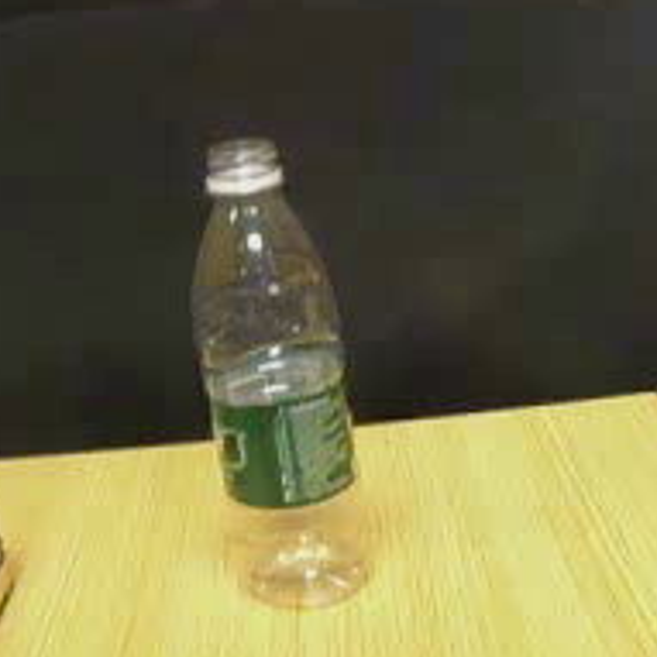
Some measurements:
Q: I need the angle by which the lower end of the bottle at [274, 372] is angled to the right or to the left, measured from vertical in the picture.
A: to the right by 7 degrees
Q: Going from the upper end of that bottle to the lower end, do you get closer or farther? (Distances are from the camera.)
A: farther
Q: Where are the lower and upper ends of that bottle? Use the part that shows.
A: [305, 606] and [246, 138]
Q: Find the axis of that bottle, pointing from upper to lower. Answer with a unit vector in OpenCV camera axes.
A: (0.09, 0.97, 0.20)
